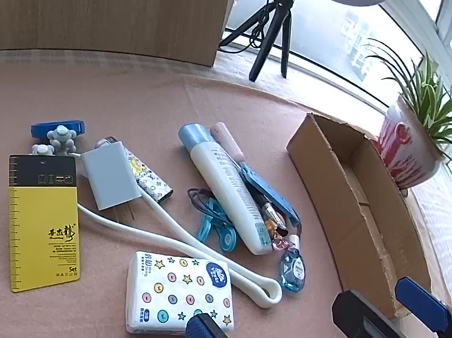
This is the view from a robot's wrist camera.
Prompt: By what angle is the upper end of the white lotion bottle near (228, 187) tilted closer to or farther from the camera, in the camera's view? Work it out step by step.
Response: Ends: upper (186, 123); lower (264, 255)
Axis, lower to upper (right, down, forward): (-0.50, -0.75, 0.44)
Result: 24 degrees farther from the camera

